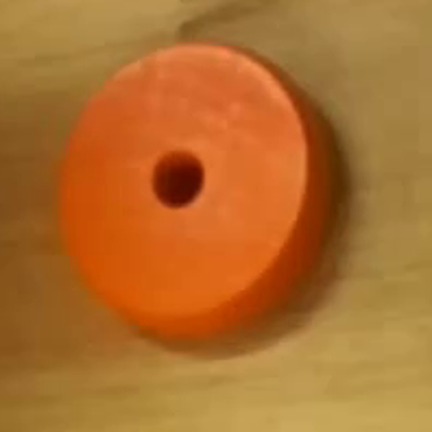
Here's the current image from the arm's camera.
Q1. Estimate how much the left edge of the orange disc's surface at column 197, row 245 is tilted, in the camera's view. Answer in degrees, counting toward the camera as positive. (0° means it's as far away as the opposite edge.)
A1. -19

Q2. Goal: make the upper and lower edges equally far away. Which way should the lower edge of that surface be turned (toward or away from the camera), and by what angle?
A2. turn it 14° away from the camera

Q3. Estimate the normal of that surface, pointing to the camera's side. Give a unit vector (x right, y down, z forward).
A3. [-0.31, -0.24, -0.92]

